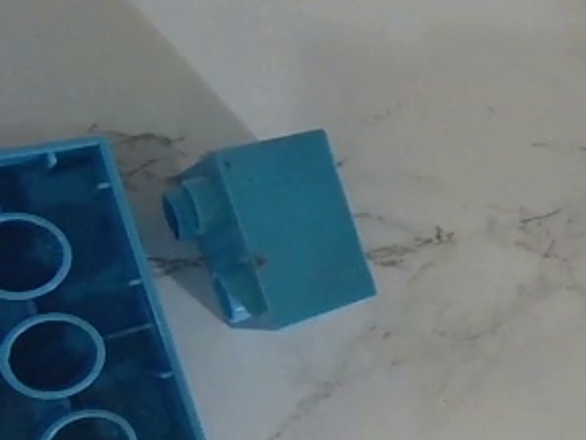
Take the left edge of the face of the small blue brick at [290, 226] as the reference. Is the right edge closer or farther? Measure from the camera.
Farther
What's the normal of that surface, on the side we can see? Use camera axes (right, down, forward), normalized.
x=0.30, y=-0.09, z=-0.95
